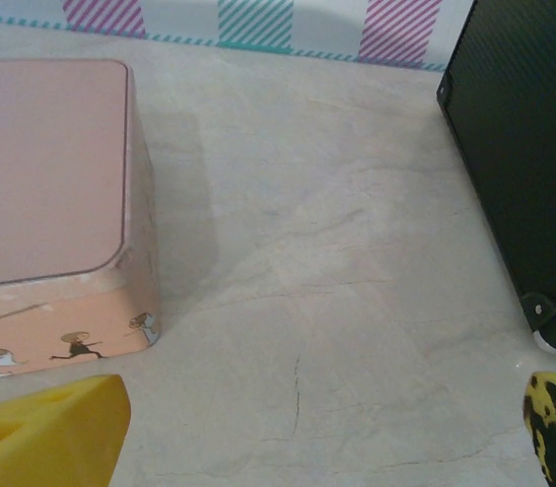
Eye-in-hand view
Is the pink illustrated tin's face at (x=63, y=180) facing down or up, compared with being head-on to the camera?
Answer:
Up
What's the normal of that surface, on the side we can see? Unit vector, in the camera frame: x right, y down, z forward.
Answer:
[0.05, -0.61, -0.79]
